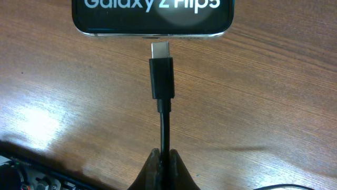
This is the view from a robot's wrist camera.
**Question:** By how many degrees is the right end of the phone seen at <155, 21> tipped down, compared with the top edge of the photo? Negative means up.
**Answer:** 1

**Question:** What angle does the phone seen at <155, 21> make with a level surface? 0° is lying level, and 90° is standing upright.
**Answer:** 7°.

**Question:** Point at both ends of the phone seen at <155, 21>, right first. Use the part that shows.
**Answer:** <232, 23> and <73, 20>

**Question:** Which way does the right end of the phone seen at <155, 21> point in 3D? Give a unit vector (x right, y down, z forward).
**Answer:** x=1.00, y=0.04, z=-0.03

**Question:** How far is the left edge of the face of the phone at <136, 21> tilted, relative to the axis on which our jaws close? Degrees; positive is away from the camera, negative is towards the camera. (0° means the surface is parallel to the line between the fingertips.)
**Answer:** 2

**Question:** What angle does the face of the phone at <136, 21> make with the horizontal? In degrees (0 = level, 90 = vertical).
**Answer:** 10°.

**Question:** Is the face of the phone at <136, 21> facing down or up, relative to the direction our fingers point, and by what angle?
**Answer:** 17° up.

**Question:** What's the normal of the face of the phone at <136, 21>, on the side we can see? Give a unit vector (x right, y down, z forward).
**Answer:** x=-0.03, y=0.13, z=-0.99

